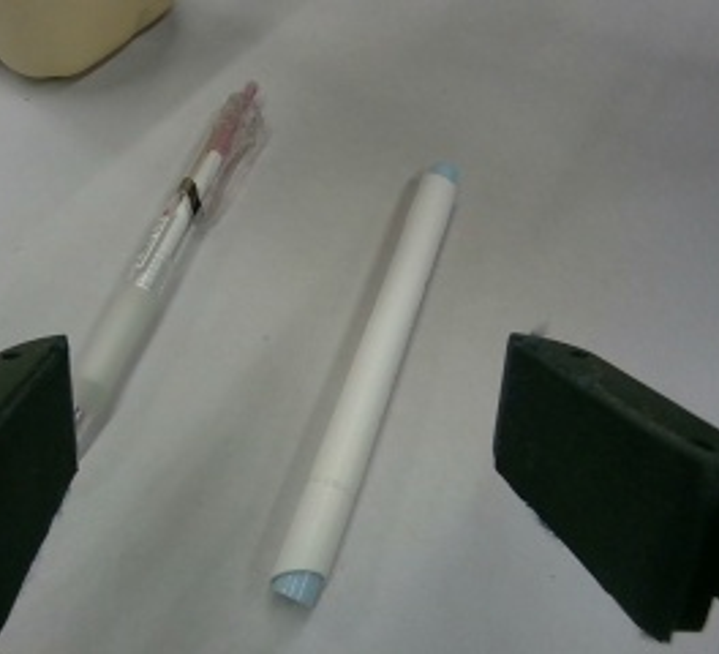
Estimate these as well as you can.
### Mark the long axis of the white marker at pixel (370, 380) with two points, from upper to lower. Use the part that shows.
(447, 163) and (292, 598)

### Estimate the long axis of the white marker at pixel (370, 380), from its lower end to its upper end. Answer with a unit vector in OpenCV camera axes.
(0.30, -0.79, 0.53)

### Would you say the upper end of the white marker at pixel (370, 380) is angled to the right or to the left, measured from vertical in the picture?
right

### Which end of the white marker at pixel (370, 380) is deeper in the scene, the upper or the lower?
upper

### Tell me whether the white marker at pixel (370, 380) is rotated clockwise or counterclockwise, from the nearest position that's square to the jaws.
CW

